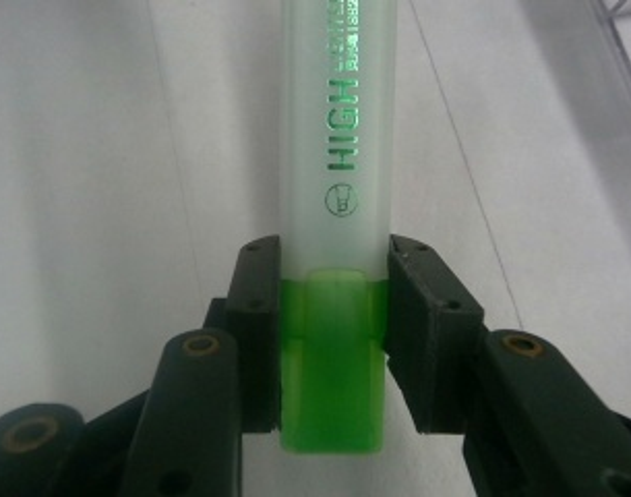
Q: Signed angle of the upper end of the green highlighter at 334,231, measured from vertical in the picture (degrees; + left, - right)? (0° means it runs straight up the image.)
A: -3
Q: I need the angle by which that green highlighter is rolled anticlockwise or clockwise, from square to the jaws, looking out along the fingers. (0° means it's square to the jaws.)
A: Clockwise by 2 degrees.
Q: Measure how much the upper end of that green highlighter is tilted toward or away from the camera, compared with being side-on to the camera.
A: Toward by 3 degrees.
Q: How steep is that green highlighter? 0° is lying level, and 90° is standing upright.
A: 16 degrees.
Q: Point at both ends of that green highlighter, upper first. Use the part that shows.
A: 344,0 and 324,454
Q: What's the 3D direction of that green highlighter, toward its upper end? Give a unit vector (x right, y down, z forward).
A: x=0.04, y=-1.00, z=-0.08
